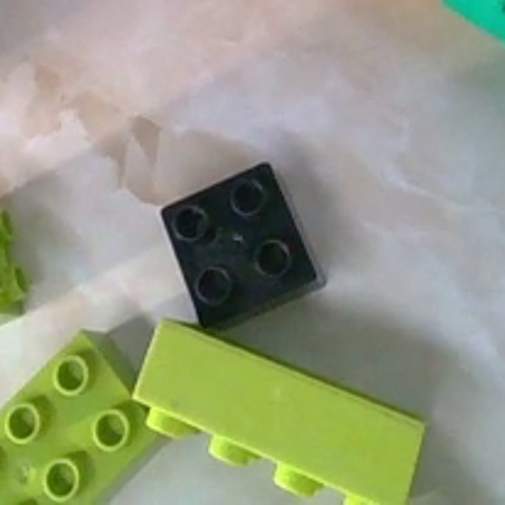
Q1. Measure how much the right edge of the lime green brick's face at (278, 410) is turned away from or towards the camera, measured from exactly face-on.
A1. 9 deg towards the camera.

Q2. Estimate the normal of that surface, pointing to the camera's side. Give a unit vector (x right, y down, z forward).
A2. x=-0.18, y=-0.12, z=-0.98

